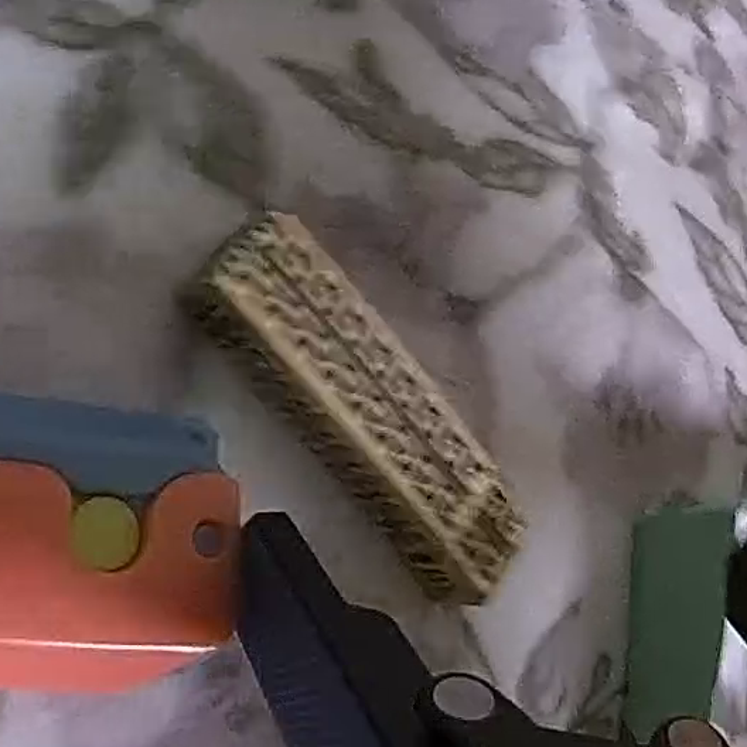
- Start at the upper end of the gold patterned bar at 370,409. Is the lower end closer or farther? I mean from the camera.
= Farther
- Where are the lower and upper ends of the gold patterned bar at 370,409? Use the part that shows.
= 508,577 and 223,246
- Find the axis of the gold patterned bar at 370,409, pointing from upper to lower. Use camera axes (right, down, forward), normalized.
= [0.64, 0.71, 0.31]
